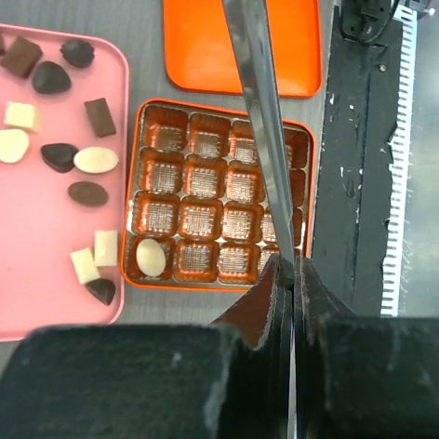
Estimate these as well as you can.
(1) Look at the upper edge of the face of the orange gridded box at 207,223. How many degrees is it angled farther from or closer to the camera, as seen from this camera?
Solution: Farther from the camera by 3°
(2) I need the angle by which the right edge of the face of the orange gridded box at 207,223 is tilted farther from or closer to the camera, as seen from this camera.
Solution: Farther from the camera by 5°
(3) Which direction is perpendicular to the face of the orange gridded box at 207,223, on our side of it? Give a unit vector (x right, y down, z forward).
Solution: x=0.11, y=-0.05, z=-0.99
